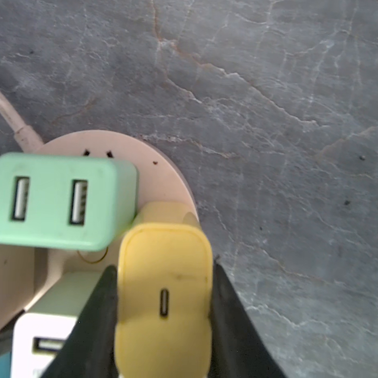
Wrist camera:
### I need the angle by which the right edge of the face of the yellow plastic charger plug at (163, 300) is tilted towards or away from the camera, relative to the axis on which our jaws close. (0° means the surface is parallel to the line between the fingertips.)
towards by 2 degrees

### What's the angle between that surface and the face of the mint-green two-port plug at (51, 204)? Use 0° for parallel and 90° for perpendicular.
2 degrees

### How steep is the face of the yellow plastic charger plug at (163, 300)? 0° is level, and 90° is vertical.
3 degrees

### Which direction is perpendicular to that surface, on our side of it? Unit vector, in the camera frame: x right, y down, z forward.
[0.07, 0.05, -1.00]

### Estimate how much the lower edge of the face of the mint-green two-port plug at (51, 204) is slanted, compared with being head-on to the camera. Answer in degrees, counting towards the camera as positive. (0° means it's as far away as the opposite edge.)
-5

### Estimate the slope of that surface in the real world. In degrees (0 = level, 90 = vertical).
5 degrees

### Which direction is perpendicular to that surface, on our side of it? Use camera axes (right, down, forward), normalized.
[0.10, 0.05, -0.99]

